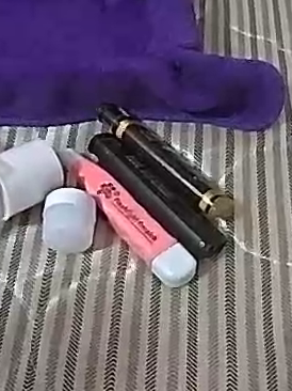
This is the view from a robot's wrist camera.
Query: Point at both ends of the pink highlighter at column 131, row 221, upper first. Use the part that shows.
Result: column 76, row 159 and column 187, row 282
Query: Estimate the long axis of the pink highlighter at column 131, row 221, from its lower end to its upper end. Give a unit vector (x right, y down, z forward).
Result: [-0.62, -0.66, 0.44]
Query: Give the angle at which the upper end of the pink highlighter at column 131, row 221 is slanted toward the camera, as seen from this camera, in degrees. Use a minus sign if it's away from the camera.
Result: -25
